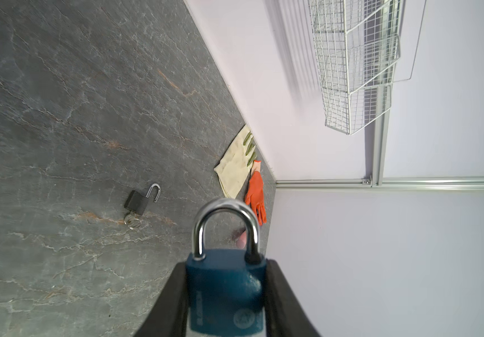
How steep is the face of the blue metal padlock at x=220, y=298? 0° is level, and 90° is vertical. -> 63°
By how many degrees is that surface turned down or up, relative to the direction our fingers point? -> up by 22°
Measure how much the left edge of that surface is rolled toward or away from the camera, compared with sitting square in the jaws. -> away from the camera by 7°
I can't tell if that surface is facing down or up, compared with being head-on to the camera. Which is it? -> down
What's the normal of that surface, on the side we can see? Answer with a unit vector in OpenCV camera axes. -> x=-0.01, y=0.08, z=-1.00
